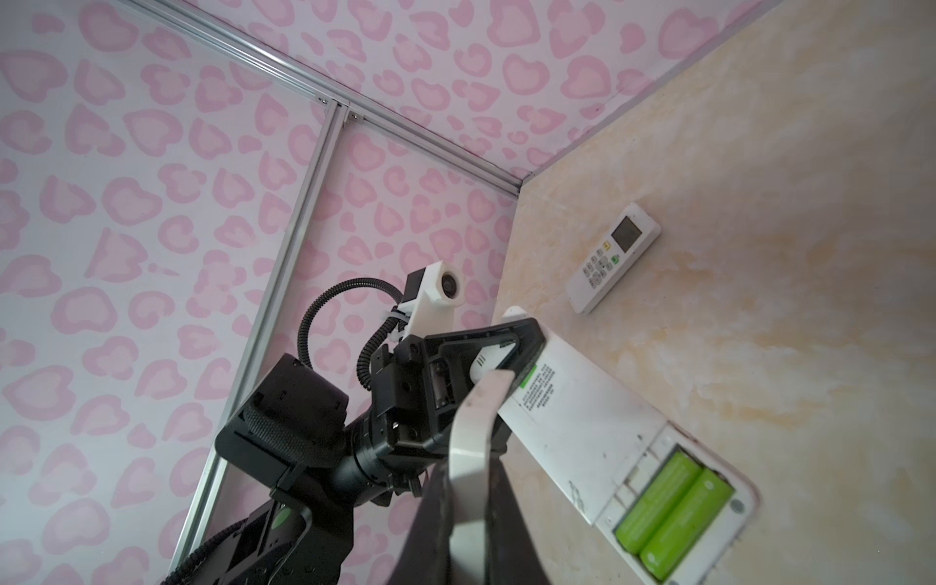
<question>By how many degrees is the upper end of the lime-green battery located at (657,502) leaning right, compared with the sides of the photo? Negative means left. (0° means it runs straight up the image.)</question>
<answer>37</answer>
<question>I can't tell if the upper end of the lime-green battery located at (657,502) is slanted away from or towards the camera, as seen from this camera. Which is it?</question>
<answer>towards the camera</answer>
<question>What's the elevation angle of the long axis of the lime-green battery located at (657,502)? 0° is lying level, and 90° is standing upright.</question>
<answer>13°</answer>
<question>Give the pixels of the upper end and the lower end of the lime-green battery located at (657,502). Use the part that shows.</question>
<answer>(690,457) and (623,548)</answer>
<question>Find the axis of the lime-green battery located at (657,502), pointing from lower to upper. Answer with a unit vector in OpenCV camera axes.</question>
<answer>[0.56, -0.83, -0.08]</answer>
